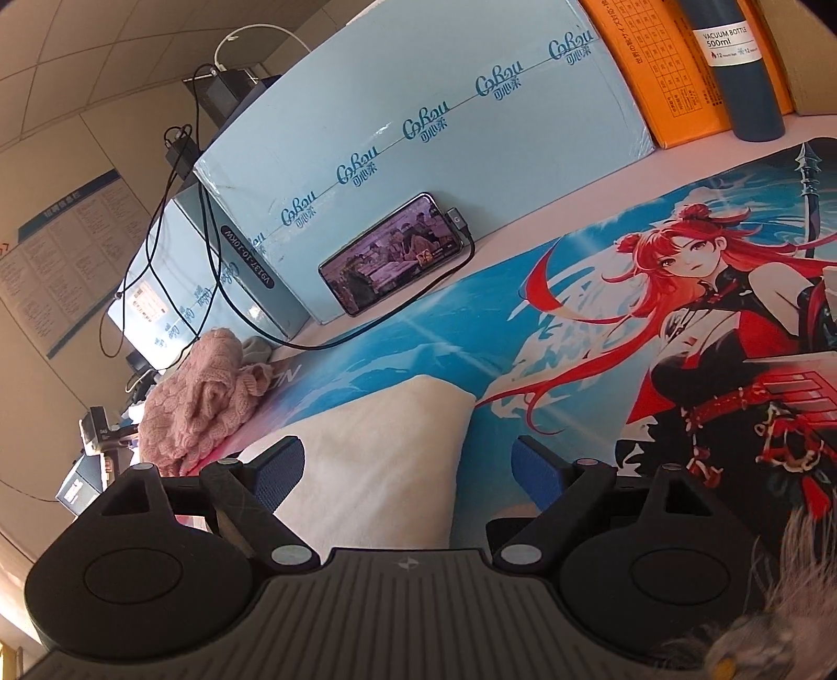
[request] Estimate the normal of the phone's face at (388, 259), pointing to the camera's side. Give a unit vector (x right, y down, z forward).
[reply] (-0.23, 0.39, -0.89)
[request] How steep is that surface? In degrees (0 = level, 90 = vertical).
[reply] 77°
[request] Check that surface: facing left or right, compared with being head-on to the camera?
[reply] Left
